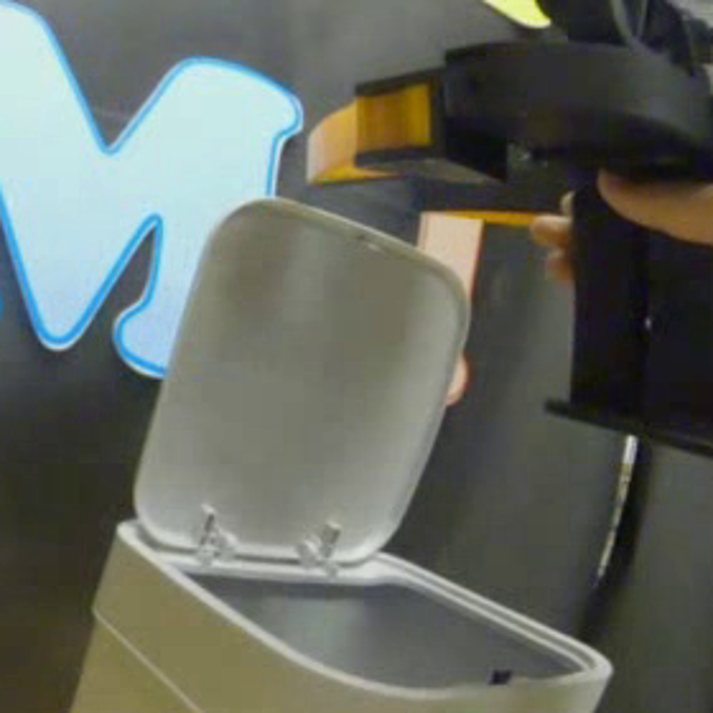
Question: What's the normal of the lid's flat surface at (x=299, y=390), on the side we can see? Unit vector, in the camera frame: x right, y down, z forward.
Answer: [0.63, 0.11, -0.76]

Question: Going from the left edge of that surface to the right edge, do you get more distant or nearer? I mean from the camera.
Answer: more distant

